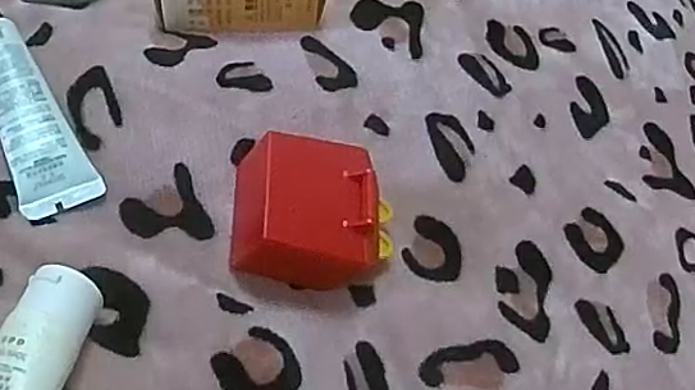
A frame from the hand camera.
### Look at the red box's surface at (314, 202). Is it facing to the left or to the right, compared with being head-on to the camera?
Right.

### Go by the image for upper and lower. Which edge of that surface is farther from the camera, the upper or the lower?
The upper edge.

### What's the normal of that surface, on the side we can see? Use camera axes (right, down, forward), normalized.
[0.42, -0.37, -0.83]

